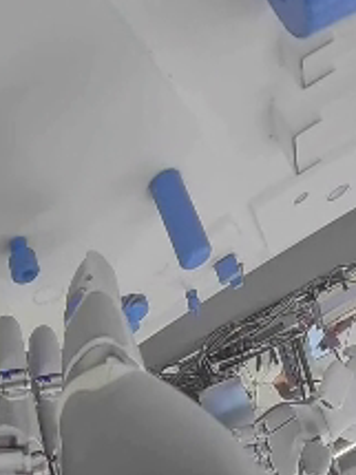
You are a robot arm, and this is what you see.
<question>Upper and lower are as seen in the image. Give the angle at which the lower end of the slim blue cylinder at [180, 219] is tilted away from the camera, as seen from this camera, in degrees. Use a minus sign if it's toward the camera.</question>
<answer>-27</answer>
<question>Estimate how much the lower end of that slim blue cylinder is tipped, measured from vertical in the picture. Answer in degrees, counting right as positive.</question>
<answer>22</answer>
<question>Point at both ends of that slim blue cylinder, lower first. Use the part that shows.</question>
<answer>[199, 266] and [160, 172]</answer>
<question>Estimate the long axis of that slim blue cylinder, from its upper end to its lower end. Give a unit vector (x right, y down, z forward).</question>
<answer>x=0.39, y=0.82, z=-0.42</answer>
